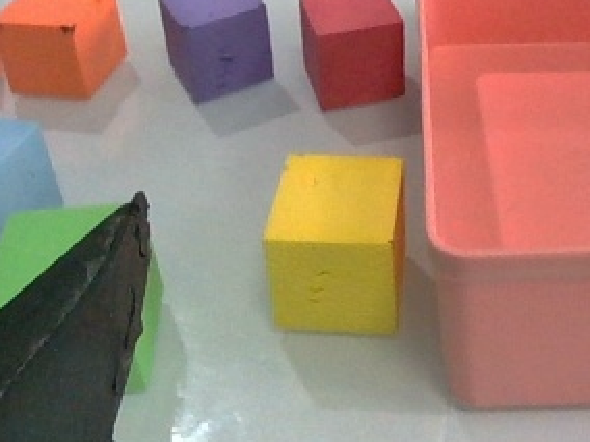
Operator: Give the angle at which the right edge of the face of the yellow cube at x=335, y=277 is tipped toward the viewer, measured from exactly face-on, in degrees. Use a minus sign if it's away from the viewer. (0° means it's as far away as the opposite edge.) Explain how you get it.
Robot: Normal (right, down, forward): [-0.17, 0.69, -0.70]
Result: 11
